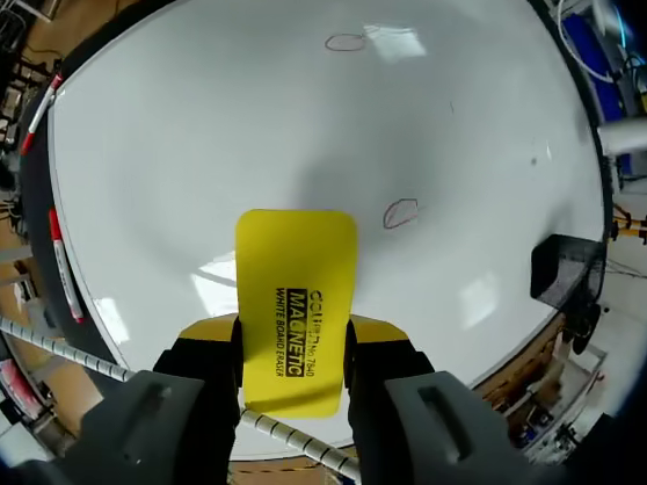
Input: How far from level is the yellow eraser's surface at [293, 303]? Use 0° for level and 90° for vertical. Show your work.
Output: Normal (right, down, forward): (0.14, 0.04, -0.99)
Up: (0.10, 0.16, -0.98)
Result: 8°
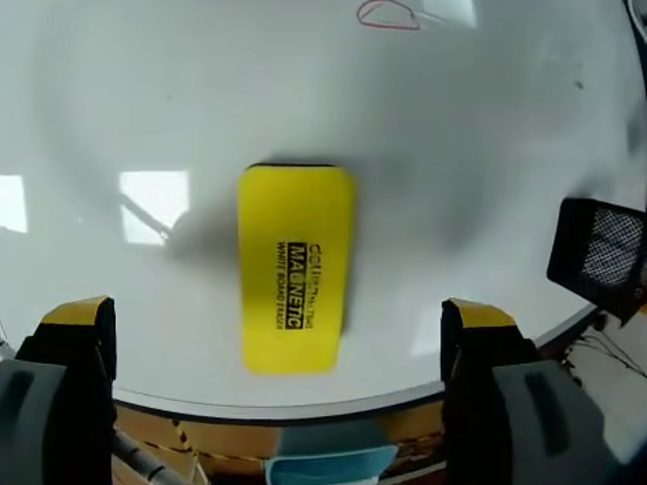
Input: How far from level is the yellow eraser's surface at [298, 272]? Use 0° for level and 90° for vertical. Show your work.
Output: Normal (right, down, forward): (0.15, 0.29, -0.95)
Up: (0.16, 0.31, -0.94)
Result: 2°
